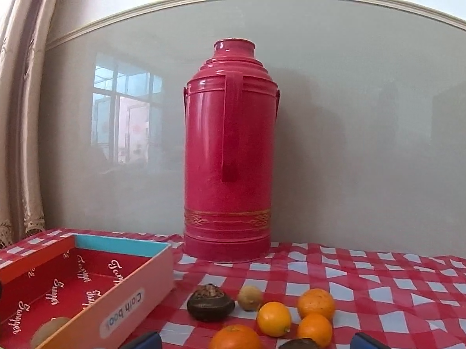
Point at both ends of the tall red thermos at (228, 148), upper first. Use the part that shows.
(233, 38) and (227, 261)
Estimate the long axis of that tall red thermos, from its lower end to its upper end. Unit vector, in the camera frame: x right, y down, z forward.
[0.02, -1.00, -0.09]
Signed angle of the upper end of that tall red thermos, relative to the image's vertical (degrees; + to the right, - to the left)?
2
